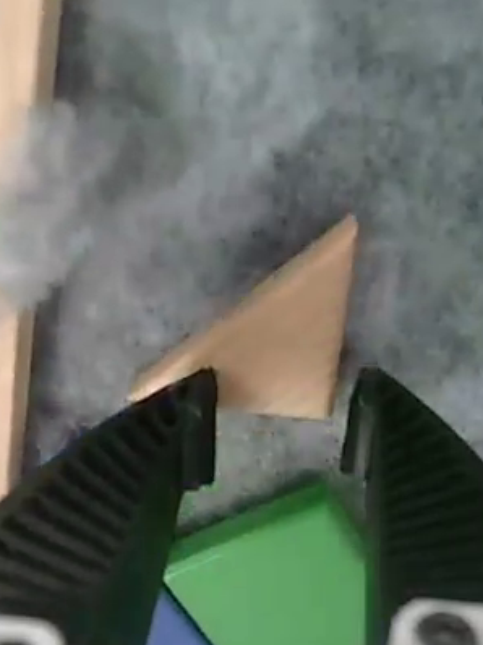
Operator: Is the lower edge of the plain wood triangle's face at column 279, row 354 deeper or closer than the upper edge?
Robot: deeper
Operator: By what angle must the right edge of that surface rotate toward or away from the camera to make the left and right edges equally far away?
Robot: turn it 3 deg away from the camera
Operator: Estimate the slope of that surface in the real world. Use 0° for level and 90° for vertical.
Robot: 5 deg
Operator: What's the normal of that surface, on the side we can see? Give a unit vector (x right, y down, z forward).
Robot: [-0.09, 0.47, -0.88]
